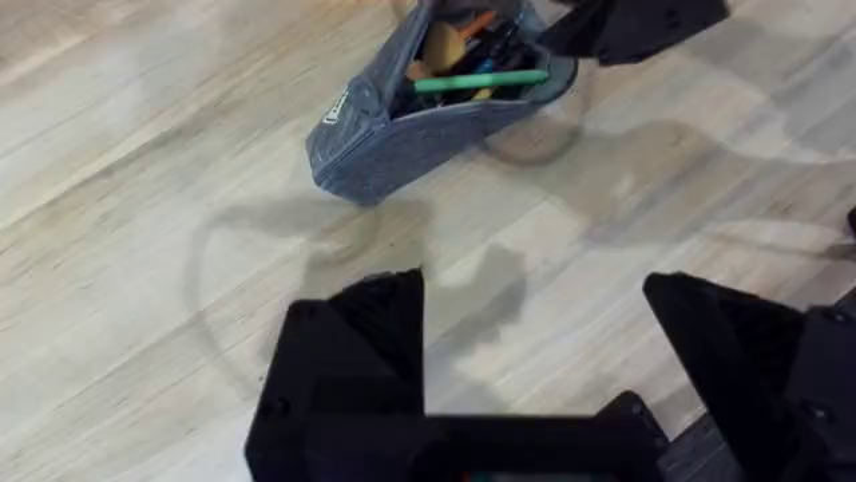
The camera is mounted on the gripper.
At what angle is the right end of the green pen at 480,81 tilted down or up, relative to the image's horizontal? up by 5°
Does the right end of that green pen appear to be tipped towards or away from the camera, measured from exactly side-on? away
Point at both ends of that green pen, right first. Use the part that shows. 549,75 and 413,86
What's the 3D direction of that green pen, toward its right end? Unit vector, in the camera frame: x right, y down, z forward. (0.98, -0.12, 0.14)
